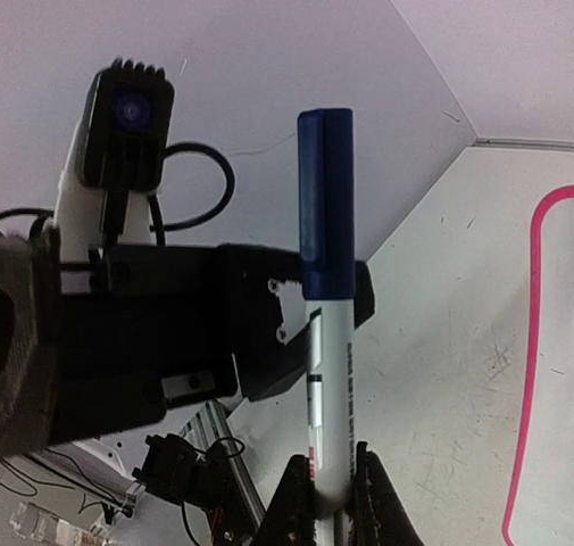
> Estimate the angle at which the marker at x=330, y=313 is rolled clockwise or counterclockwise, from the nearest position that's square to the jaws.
counterclockwise by 1 degree
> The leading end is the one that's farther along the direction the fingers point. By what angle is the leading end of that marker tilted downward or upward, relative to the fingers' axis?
upward by 66 degrees
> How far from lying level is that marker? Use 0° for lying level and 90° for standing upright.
41 degrees
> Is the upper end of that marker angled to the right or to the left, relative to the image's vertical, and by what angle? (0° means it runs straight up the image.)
to the left by 1 degree
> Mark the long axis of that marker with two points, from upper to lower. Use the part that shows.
x=326, y=108 and x=335, y=517
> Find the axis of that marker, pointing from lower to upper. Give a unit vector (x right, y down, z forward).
x=-0.03, y=-1.00, z=-0.03
